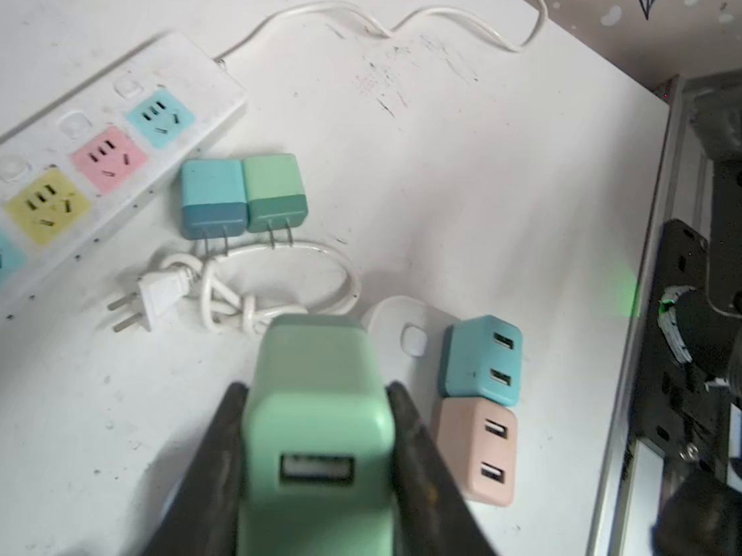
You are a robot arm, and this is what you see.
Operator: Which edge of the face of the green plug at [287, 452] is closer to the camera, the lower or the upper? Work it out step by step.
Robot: Normal (right, down, forward): x=0.11, y=0.24, z=-0.96
Result: upper
